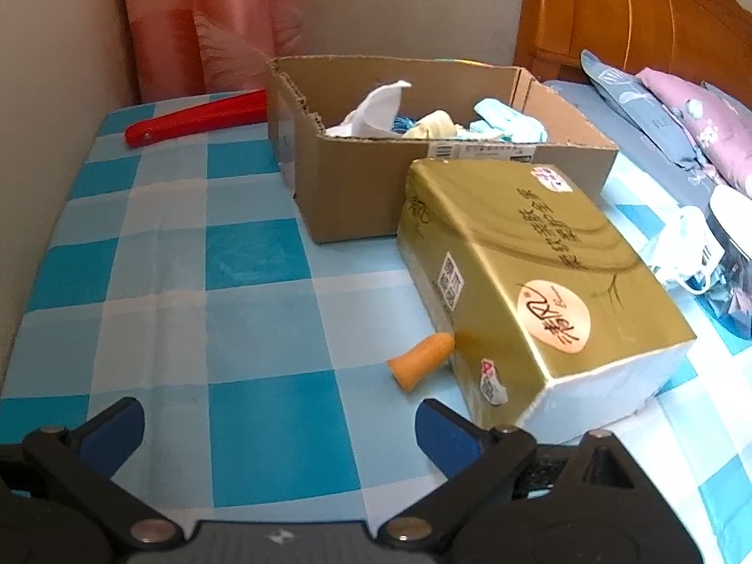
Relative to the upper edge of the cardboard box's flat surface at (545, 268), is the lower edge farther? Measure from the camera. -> Nope
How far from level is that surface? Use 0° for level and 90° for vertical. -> 1 degree
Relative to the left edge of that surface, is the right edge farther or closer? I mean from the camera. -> Farther
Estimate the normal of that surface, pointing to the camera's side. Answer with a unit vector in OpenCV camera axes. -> (0.11, -0.71, -0.70)
